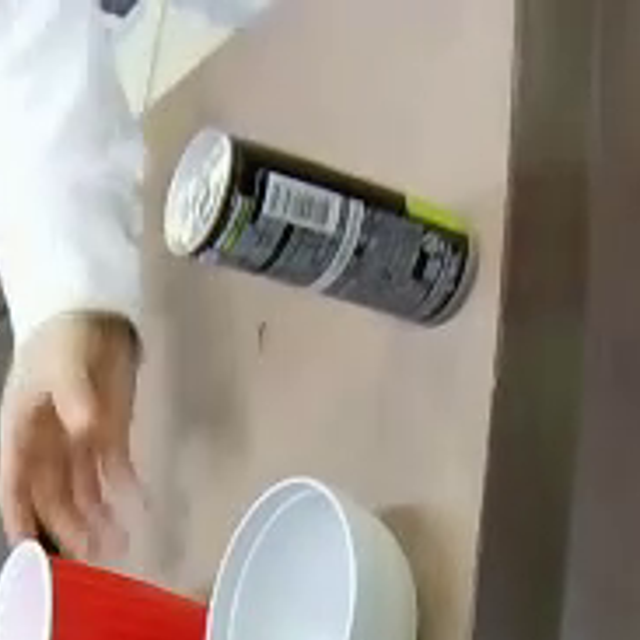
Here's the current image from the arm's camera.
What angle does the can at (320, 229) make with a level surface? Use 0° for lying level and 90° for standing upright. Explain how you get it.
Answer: Ends: left (170, 184); right (469, 280)
Axis, right to left (right, down, forward): x=-0.85, y=-0.25, z=-0.47
Up: x=-0.85, y=-0.26, z=-0.47
Result: 90°
